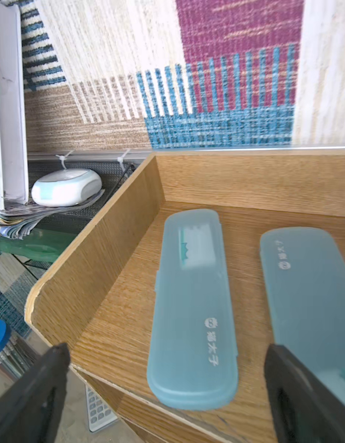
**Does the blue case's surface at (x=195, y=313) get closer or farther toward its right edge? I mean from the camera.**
Closer

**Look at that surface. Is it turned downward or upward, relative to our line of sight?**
Up

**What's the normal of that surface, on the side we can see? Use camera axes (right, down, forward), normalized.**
[-0.19, -0.76, -0.62]

